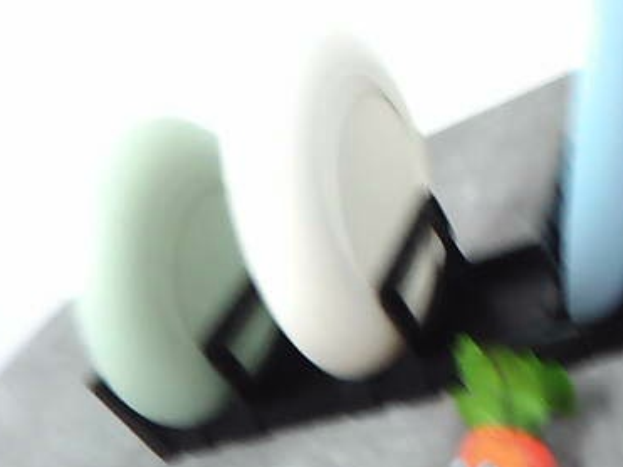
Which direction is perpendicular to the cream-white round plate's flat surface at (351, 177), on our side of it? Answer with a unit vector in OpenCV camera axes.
(0.86, -0.12, -0.50)

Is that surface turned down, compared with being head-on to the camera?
No.

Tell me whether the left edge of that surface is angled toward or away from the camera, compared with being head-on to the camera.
Toward the camera.

